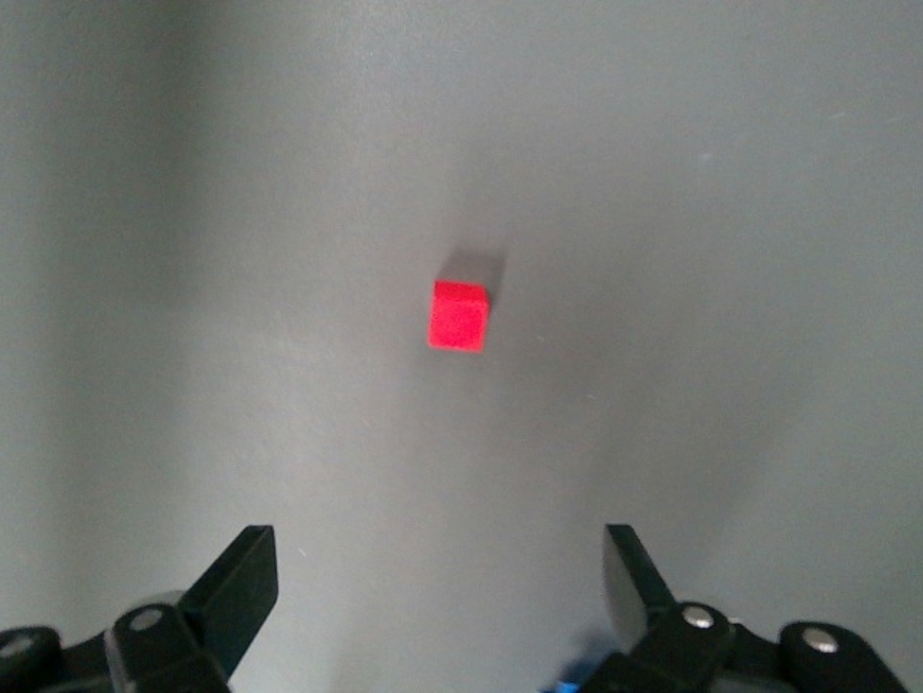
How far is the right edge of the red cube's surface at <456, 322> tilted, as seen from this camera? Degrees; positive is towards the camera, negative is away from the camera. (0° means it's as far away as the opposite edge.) 0
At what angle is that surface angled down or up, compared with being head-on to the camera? 25 deg down
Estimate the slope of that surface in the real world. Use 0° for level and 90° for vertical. 3 deg
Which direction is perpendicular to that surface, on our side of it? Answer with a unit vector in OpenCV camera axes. (0.01, 0.46, -0.89)
